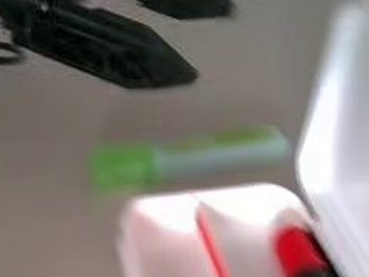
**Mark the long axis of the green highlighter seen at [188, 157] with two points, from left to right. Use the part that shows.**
[91, 174] and [289, 140]

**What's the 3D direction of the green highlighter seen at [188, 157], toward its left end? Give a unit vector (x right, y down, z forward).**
x=-0.95, y=0.14, z=-0.27

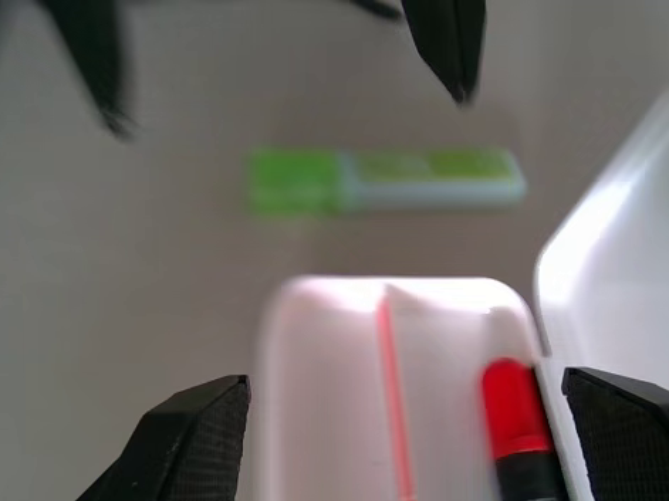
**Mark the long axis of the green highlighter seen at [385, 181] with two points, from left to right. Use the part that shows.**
[248, 185] and [525, 177]

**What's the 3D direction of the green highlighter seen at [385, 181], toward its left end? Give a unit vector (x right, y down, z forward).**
x=-0.99, y=0.05, z=-0.11

